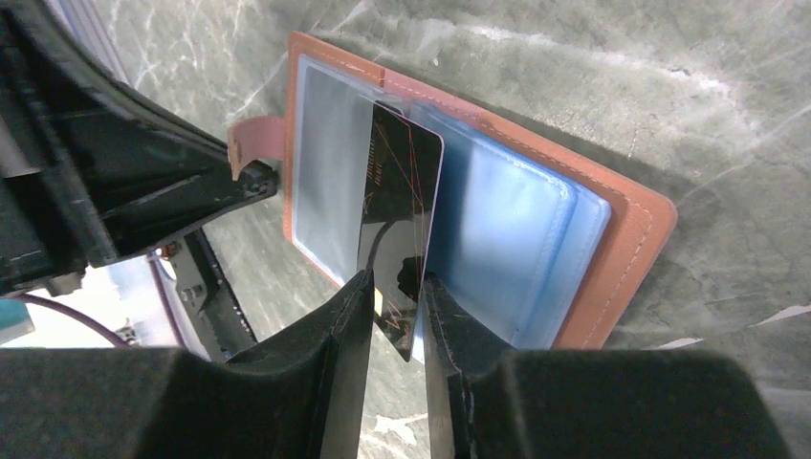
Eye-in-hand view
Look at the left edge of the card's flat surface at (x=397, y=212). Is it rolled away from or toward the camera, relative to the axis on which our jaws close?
Away from the camera.

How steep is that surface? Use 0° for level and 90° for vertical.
7 deg.

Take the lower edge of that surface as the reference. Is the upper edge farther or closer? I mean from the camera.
Closer.

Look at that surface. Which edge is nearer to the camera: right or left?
The right edge.

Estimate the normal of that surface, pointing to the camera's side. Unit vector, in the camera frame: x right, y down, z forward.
(-0.77, 0.19, -0.61)

